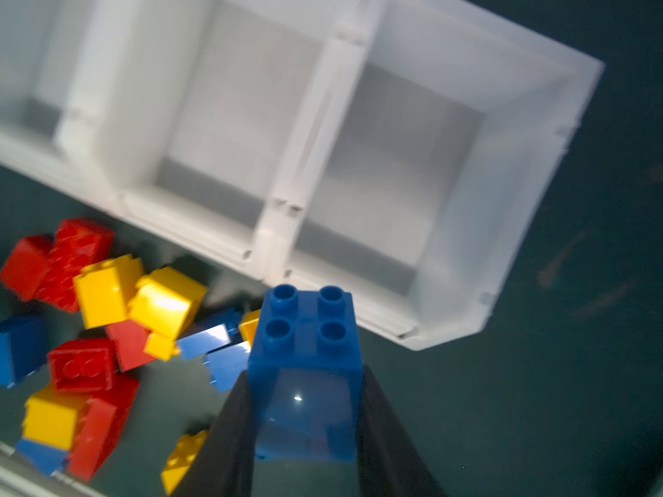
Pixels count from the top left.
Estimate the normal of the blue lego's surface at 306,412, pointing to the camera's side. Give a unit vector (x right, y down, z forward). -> (0.07, 0.33, -0.94)
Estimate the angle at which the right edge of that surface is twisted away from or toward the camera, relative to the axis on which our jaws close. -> Toward the camera by 3 degrees.
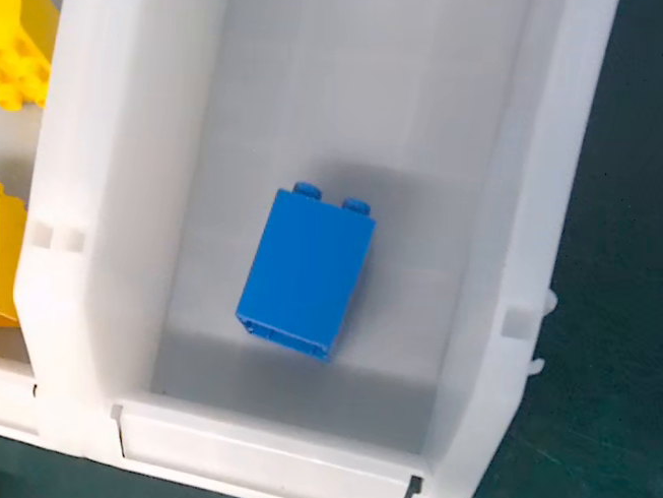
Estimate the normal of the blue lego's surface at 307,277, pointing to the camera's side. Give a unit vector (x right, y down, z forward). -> (-0.01, -0.29, -0.96)
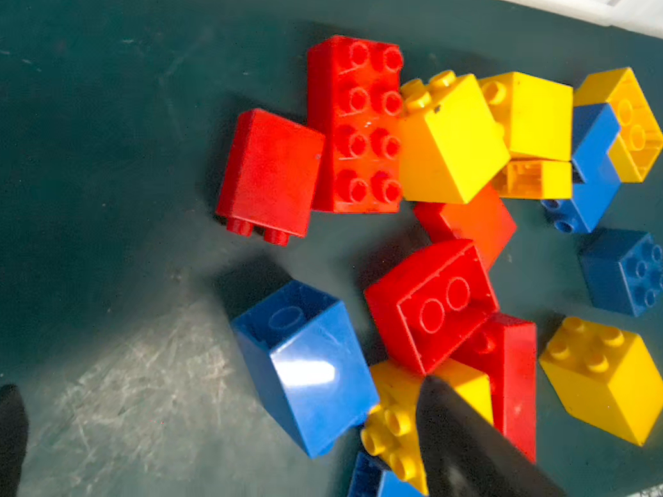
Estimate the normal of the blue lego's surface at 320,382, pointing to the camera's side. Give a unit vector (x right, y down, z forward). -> (0.57, 0.15, -0.81)
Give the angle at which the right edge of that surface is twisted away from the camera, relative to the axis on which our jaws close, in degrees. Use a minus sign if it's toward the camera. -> 20
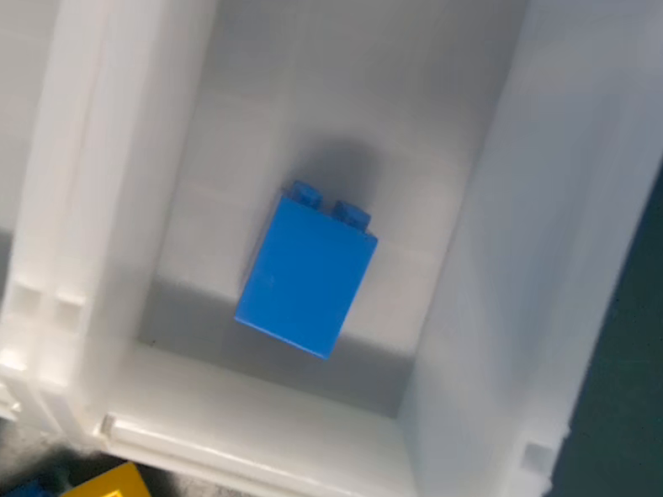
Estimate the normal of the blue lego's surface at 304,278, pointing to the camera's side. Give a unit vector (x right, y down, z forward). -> (0.11, 0.15, -0.98)
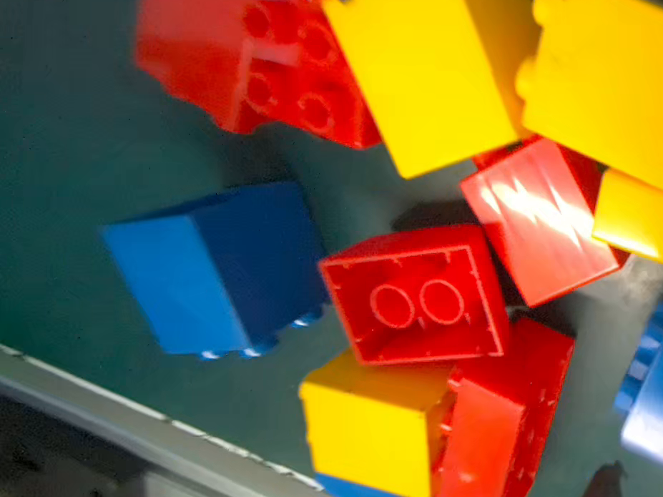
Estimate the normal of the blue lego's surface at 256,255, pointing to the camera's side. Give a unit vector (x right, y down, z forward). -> (0.65, -0.10, -0.75)
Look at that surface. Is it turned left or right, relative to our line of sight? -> Right.
